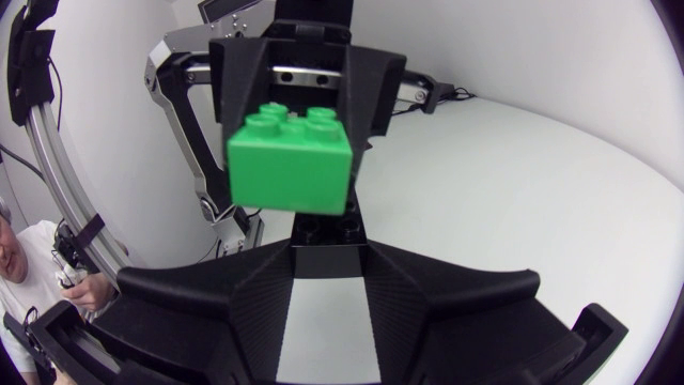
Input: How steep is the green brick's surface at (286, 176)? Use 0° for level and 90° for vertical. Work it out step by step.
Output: Normal (right, down, forward): x=0.08, y=0.51, z=-0.86
Up: x=-0.33, y=-0.82, z=-0.47
Result: 88 degrees.
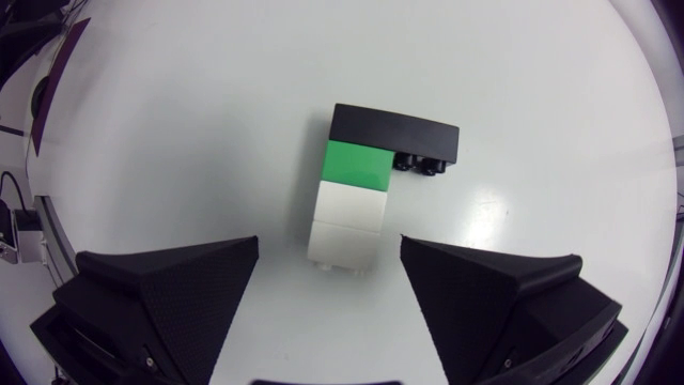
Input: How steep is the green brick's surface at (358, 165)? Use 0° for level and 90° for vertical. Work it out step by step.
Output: Normal (right, down, forward): x=-0.05, y=0.00, z=-1.00
Up: x=-0.07, y=-0.02, z=-1.00
Result: 2 degrees.
